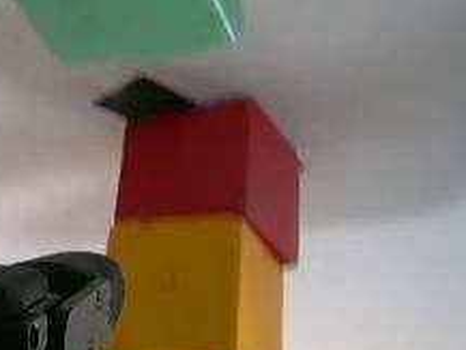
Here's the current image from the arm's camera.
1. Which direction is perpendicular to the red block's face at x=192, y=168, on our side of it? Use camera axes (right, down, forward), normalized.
[-0.40, -0.52, -0.76]
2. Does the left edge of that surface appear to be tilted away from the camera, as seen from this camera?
Yes
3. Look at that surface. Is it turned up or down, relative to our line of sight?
Up
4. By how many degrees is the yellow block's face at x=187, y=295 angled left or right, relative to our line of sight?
Left by 25°
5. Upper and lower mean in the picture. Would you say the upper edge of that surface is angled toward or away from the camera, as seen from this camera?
Away from the camera
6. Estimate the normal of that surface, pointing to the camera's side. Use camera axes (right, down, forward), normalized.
[-0.36, -0.45, -0.82]
